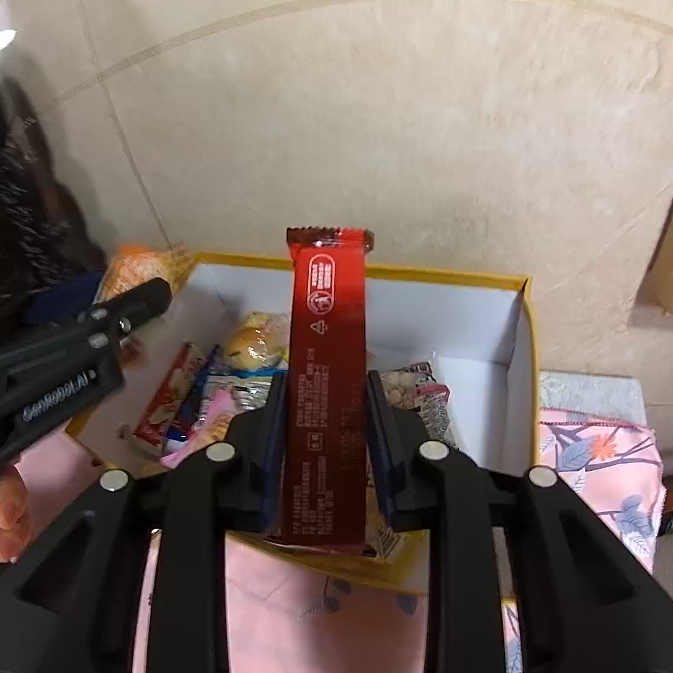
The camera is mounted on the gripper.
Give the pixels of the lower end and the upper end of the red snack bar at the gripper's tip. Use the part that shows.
(320, 546) and (332, 228)
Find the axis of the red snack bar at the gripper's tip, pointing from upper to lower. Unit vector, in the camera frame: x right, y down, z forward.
x=-0.02, y=0.93, z=-0.38
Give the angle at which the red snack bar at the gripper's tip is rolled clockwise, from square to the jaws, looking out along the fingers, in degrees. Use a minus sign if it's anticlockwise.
3
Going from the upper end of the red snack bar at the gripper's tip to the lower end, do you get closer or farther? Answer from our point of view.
Closer.
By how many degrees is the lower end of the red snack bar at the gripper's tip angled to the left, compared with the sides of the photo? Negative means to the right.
2
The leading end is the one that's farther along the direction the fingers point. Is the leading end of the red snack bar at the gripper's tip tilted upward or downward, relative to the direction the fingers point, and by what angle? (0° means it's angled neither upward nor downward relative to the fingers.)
46° up.
